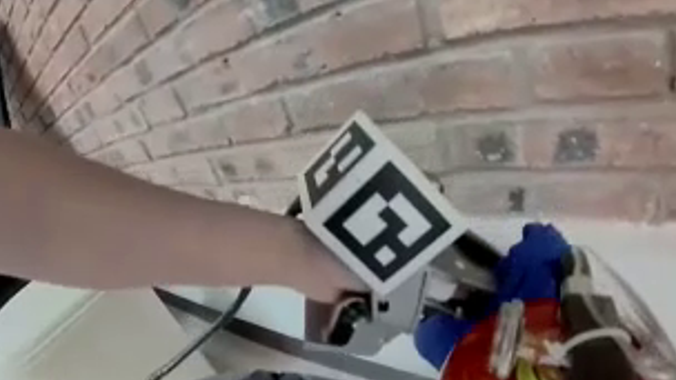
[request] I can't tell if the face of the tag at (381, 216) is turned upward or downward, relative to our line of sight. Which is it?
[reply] down
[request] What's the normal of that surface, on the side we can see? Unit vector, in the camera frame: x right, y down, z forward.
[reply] [-0.06, 0.25, -0.97]
